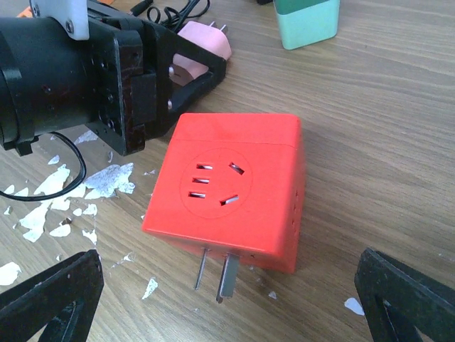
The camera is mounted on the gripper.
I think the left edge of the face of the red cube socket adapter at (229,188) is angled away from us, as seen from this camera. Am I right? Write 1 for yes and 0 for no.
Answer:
1
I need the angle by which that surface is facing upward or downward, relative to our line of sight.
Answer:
Up by 22 degrees.
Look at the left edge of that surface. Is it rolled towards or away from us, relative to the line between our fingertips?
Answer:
Away.
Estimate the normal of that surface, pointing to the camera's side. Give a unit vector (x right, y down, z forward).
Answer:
x=-0.26, y=-0.42, z=-0.87
